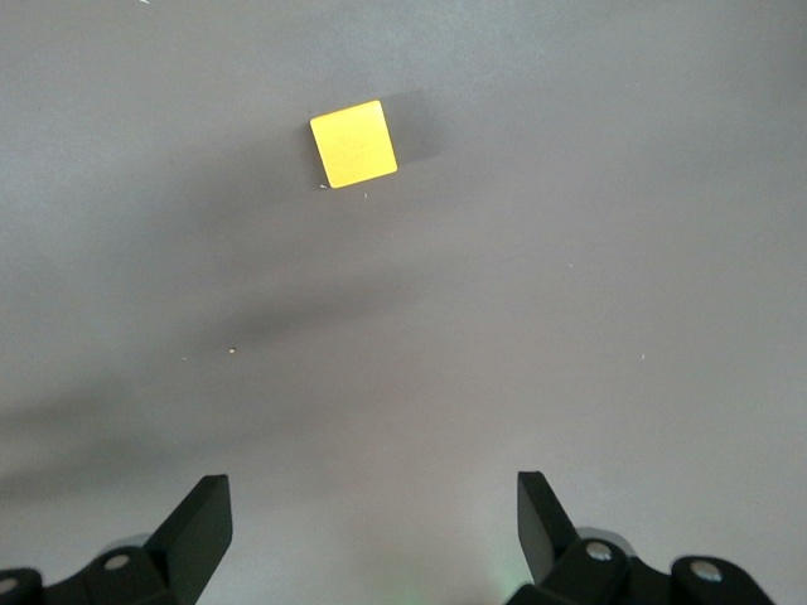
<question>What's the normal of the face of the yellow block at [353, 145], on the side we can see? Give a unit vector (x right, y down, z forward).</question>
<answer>(0.05, 0.41, -0.91)</answer>
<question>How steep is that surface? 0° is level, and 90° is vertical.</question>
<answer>1 degree</answer>
